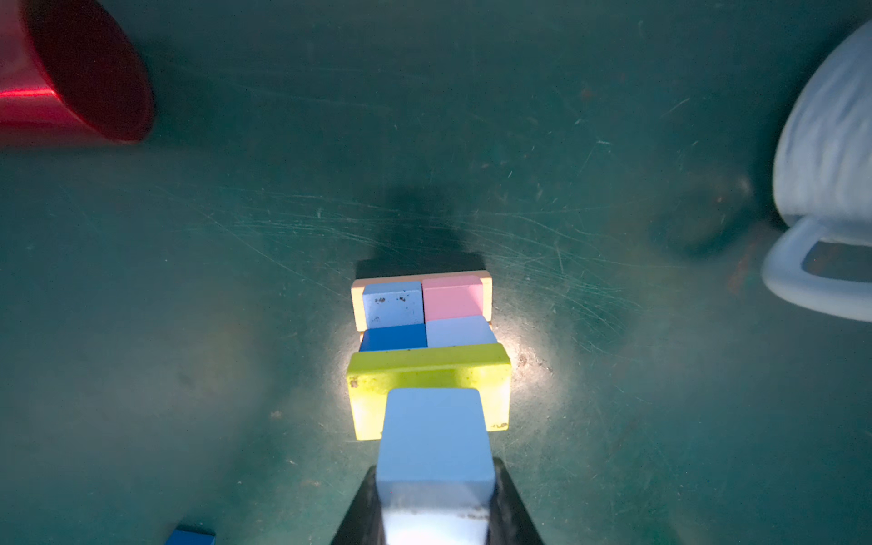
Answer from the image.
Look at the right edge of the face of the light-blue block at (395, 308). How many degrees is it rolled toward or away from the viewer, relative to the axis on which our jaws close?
1° away from the viewer
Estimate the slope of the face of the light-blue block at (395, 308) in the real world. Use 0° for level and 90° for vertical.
4°
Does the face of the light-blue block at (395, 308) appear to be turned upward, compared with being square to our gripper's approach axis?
yes
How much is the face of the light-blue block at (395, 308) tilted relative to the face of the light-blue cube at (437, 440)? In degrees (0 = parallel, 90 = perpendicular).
75°
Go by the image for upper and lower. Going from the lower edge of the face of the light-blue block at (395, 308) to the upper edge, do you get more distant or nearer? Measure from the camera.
nearer
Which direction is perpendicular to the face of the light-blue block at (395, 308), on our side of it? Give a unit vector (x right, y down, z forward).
x=0.05, y=0.22, z=-0.97
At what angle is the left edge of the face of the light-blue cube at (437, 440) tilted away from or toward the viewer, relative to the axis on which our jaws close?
1° away from the viewer
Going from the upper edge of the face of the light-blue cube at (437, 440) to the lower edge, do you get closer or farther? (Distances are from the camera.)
closer
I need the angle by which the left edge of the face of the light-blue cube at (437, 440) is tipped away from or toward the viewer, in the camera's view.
0°
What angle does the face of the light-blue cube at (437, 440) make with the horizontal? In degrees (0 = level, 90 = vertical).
79°
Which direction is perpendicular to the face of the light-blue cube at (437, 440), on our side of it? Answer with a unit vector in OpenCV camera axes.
x=-0.01, y=-0.88, z=-0.47
